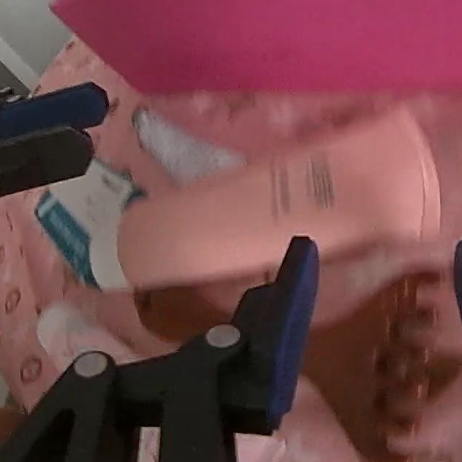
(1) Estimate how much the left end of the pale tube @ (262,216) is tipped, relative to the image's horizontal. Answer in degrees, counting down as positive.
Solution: 16
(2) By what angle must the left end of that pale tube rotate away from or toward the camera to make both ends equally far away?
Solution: Turn it 25° toward the camera.
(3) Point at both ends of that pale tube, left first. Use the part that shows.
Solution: (91,264) and (434,163)
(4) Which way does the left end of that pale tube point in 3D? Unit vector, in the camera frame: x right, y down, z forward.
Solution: (-0.86, 0.25, 0.43)
